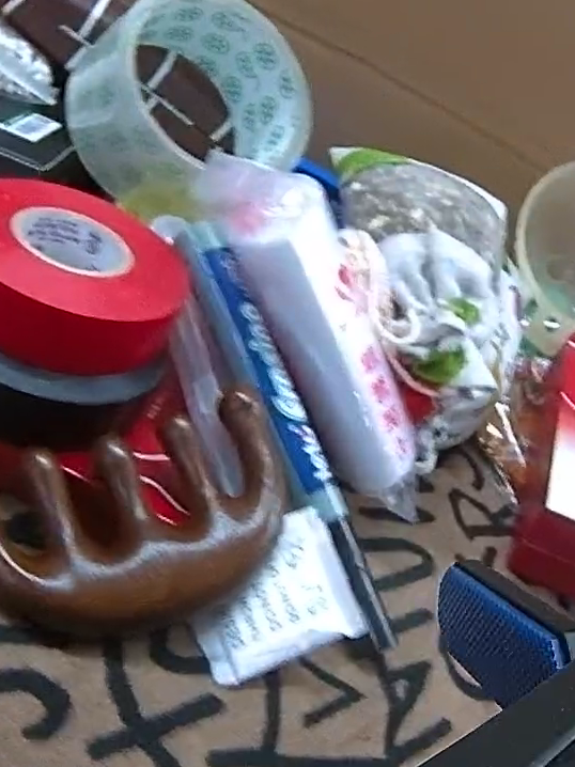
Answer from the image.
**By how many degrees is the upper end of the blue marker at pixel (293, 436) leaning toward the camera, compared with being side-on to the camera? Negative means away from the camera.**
-4

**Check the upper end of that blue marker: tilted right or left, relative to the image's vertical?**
left

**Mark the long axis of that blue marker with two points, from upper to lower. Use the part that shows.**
(189, 226) and (393, 647)

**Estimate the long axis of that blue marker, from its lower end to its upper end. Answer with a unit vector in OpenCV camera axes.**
(-0.44, -0.89, 0.12)

